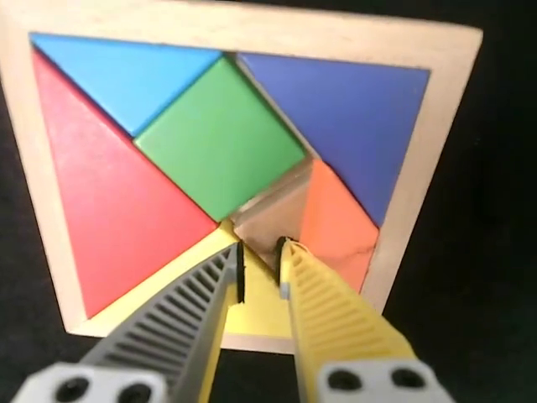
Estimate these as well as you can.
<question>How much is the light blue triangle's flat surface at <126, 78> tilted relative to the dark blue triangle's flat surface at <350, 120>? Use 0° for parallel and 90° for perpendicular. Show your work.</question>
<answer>Normal (right, down, forward): x=-0.04, y=0.48, z=-0.88
Other normal: x=-0.04, y=0.48, z=-0.87
Result: 1°</answer>
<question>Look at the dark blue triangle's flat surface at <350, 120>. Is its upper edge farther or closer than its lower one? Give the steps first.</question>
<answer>Normal (right, down, forward): x=-0.04, y=0.48, z=-0.87
Result: closer</answer>
